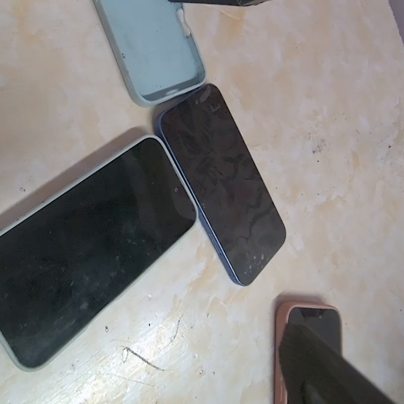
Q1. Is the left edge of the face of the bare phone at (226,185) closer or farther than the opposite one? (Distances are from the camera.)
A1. Closer.

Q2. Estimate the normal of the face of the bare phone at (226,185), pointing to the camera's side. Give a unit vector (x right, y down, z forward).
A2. [0.65, -0.02, -0.76]

